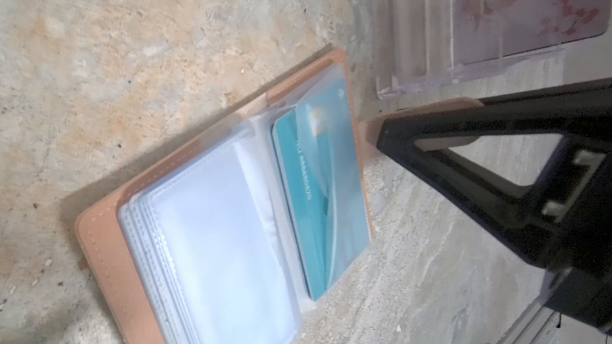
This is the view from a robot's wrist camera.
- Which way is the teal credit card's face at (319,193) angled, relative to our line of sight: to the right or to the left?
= Right.
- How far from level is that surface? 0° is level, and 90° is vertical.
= 3°.
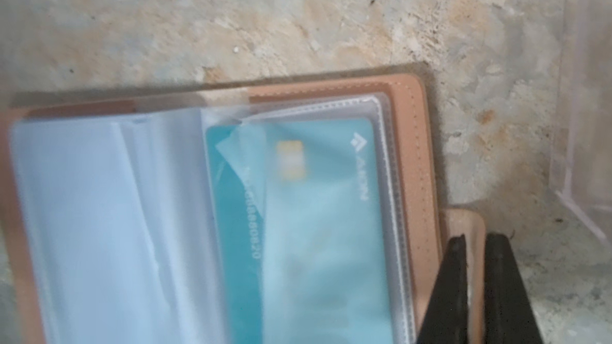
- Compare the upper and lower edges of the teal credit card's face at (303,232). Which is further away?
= Lower.
